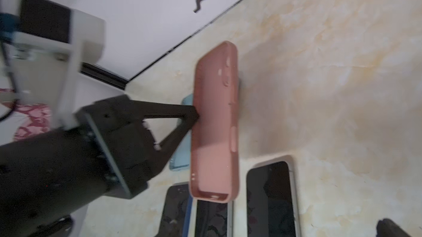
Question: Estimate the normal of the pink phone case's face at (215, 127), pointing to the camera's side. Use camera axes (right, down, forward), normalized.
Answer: [-0.84, -0.11, -0.54]

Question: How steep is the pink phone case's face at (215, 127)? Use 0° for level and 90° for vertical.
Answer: 13 degrees

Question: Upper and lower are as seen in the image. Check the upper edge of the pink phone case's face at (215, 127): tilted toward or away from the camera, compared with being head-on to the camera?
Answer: away from the camera

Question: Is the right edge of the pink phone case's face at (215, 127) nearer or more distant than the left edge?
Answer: nearer

